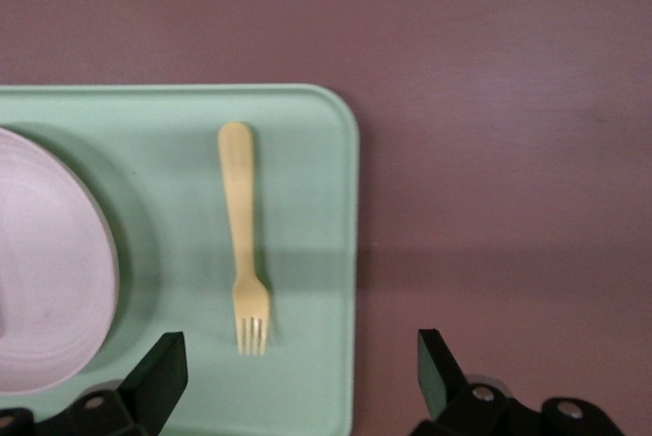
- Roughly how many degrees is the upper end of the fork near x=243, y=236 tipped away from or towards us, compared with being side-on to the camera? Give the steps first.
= Ends: upper x=233, y=122; lower x=253, y=355
Axis, lower to upper (right, down, forward): (-0.04, -0.97, -0.25)
Result: 17 deg towards us
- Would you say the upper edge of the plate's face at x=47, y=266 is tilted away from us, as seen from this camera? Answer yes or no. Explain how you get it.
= Normal (right, down, forward): (-0.12, 0.25, -0.96)
Result: no
